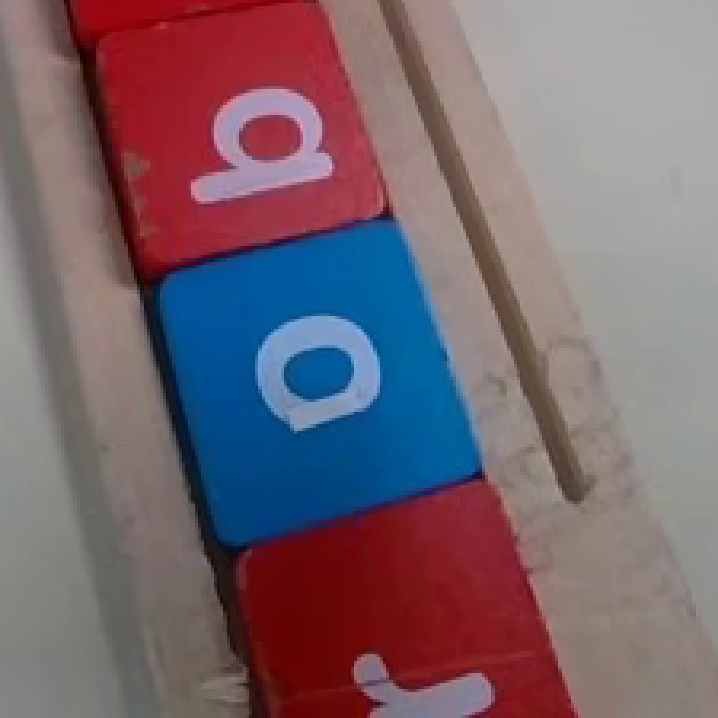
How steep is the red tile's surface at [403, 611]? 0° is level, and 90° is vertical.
6°
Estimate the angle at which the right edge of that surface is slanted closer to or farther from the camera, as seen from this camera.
farther by 14°
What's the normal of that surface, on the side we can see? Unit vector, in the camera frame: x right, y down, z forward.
[0.22, -0.28, -0.94]
